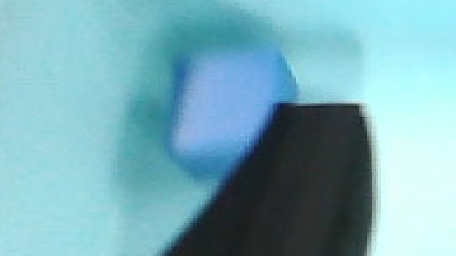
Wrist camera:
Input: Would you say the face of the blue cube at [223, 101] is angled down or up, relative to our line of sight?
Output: Up
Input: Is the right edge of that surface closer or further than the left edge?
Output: Closer
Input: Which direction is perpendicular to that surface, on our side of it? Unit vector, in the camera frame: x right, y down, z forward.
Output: (-0.25, -0.34, -0.91)
